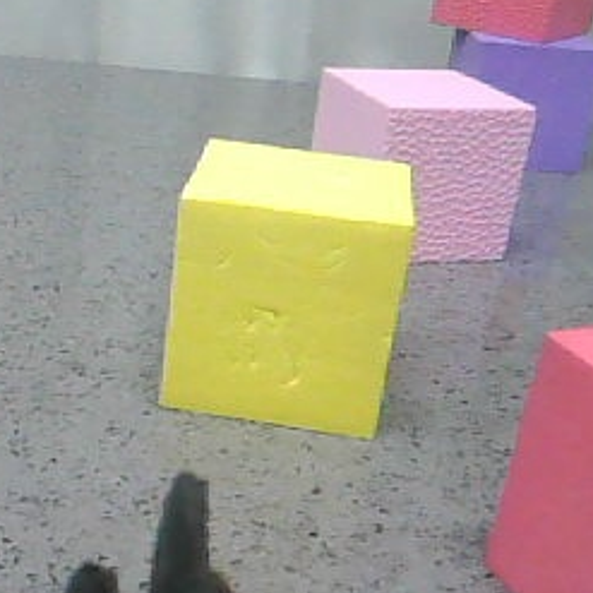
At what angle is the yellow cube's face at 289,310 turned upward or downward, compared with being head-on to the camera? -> Down by 22°.
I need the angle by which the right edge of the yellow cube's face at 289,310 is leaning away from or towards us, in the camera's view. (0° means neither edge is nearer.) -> Towards by 4°.
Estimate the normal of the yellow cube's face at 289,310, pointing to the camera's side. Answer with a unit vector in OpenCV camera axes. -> x=-0.06, y=0.37, z=-0.93
